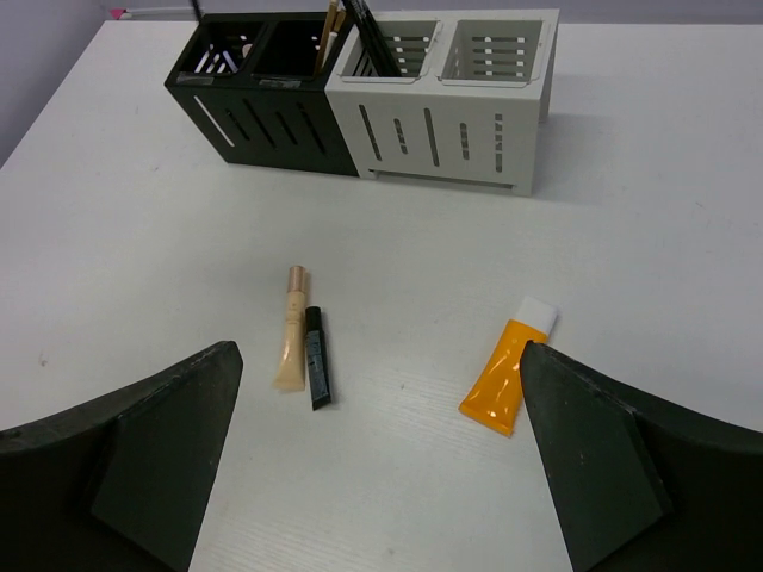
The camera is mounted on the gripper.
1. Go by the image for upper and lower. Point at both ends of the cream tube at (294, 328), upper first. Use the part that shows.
(297, 266) and (291, 391)
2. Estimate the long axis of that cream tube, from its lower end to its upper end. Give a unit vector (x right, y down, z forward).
[-0.02, -0.92, 0.39]
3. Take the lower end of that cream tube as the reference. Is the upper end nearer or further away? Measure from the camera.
further away
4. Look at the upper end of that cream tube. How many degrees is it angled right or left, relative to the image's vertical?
right by 3 deg
